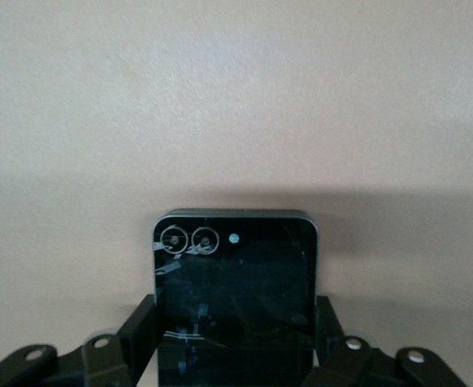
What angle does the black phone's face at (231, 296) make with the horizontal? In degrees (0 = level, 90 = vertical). 1°
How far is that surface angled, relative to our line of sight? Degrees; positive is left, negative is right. 6
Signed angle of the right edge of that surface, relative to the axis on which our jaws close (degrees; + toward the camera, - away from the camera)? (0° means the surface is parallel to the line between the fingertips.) 1
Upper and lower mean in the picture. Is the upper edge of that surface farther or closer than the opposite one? Closer
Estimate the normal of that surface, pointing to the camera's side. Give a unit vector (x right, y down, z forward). (-0.08, 0.11, -0.99)
